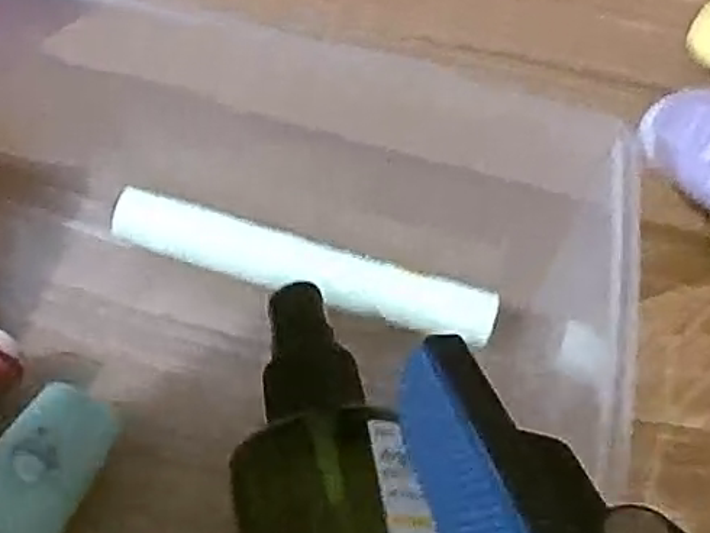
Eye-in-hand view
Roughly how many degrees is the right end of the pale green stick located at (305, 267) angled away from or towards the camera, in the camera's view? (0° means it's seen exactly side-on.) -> 6 deg towards
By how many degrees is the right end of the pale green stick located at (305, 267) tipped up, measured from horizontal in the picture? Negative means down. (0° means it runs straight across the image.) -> -17
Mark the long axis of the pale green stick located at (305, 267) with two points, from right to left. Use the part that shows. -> (496, 323) and (113, 207)
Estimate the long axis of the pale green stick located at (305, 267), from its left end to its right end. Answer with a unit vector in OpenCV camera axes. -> [0.96, 0.29, -0.05]
